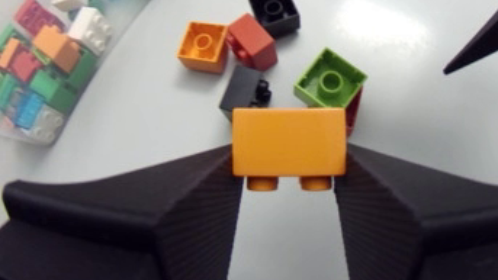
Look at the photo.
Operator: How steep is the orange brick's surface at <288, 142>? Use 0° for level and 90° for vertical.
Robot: 17 deg.
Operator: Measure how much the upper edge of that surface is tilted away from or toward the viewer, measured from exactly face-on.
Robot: 4 deg toward.
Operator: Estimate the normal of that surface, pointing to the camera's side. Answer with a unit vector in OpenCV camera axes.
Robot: x=-0.12, y=0.06, z=-0.99
